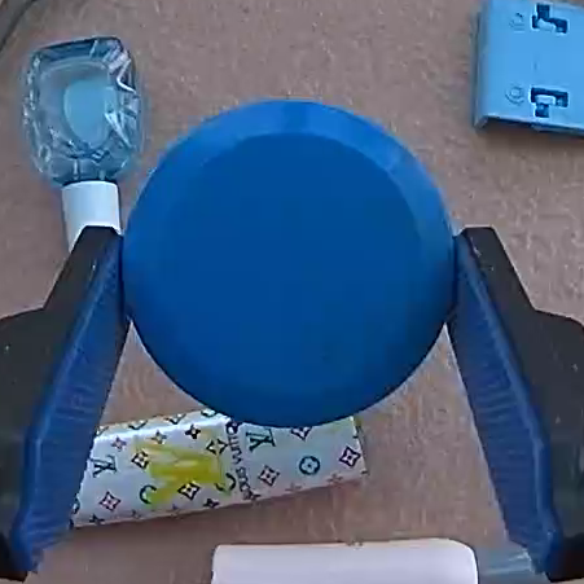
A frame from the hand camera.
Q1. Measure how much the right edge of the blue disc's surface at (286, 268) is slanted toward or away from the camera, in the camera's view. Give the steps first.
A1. Normal (right, down, forward): [0.01, 0.19, -0.98]
Result: 0 degrees

